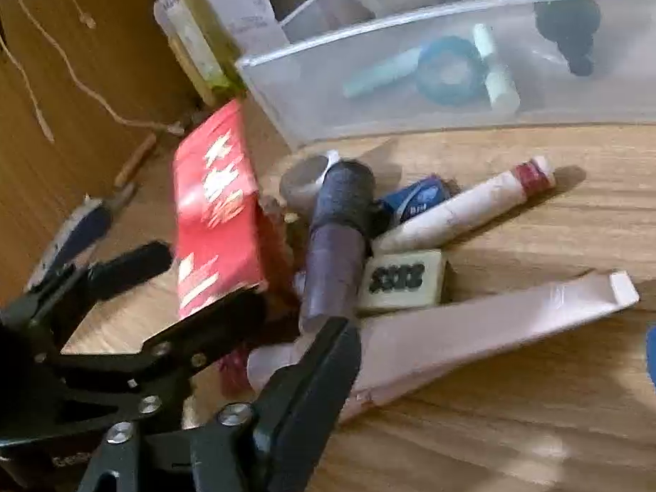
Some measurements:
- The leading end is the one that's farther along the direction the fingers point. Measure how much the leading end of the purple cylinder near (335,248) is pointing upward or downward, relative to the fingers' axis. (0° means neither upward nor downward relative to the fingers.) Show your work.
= Ends: upper (352,159); lower (323,337)
Axis, lower to upper (right, down, forward): (0.15, -0.77, 0.62)
Fingers: (0.37, -0.33, 0.87)
Result: 31 deg upward
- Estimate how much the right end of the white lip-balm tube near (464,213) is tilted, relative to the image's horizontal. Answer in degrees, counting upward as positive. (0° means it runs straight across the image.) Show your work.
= Ends: right (554,170); left (376,256)
Result: 26
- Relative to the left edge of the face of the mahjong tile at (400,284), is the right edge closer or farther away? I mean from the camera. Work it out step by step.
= Normal (right, down, forward): (-0.48, -0.62, -0.62)
Result: closer
